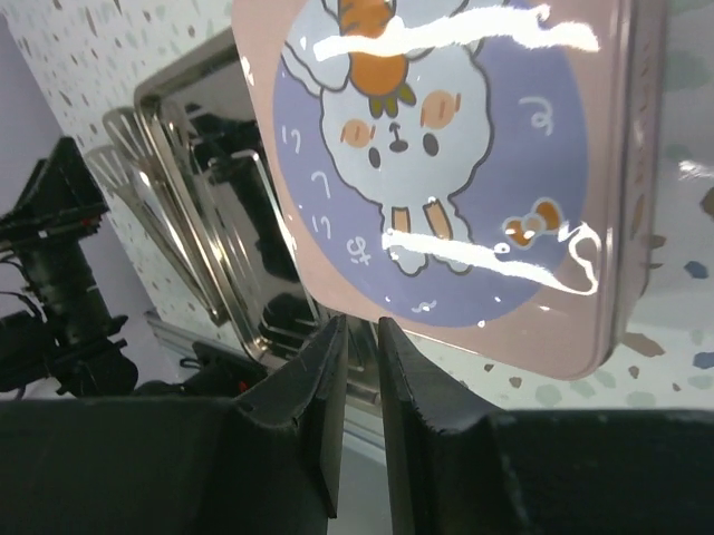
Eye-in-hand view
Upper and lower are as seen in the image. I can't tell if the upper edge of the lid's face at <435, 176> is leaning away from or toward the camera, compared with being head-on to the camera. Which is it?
Toward
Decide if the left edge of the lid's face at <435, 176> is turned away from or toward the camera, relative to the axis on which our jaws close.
Away
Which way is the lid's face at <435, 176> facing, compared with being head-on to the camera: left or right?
Left
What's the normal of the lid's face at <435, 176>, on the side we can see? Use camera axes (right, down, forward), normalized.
x=-0.64, y=0.41, z=-0.65
